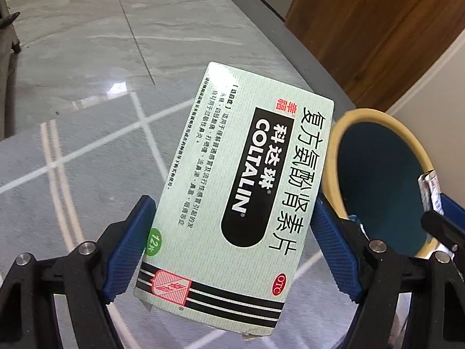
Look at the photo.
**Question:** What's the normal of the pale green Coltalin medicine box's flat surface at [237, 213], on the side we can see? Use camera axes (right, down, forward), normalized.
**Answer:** x=0.03, y=-0.12, z=-0.99

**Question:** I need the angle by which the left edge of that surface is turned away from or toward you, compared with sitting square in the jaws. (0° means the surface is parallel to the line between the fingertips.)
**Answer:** 1° toward

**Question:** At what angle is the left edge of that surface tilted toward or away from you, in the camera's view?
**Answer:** 3° toward

